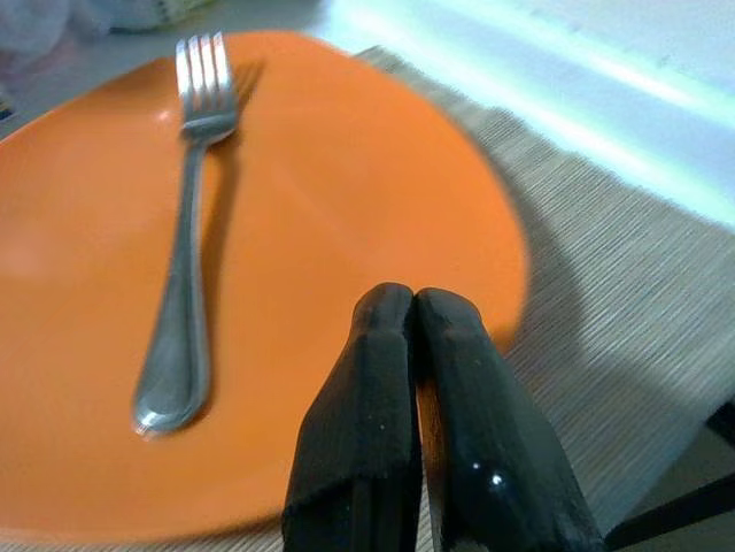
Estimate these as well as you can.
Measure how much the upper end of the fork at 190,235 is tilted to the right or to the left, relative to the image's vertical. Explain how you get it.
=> Ends: upper 214,31; lower 167,434
Result: 7 degrees to the right
